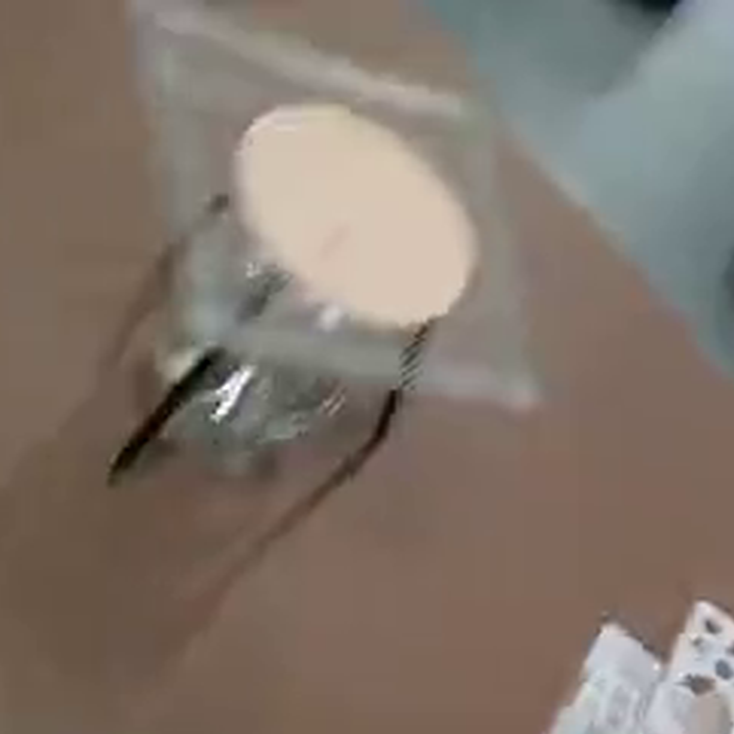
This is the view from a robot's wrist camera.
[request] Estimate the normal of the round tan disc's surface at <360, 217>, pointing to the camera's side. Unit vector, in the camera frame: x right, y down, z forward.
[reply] (0.43, -0.52, -0.74)
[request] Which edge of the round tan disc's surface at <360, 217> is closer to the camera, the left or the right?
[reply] The left edge.
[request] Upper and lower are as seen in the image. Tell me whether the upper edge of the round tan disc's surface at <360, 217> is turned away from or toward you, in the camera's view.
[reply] Away.
